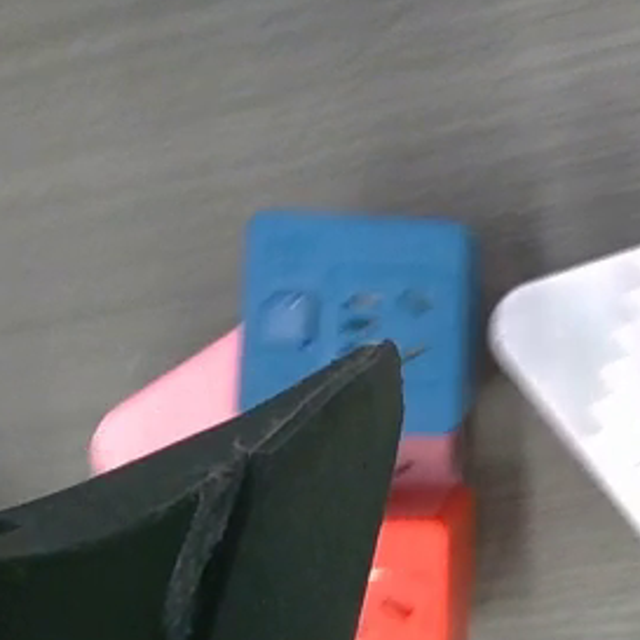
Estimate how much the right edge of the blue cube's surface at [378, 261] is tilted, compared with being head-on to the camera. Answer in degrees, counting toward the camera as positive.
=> 10
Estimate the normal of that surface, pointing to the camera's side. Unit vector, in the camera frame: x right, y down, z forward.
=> x=-0.23, y=0.02, z=-0.97
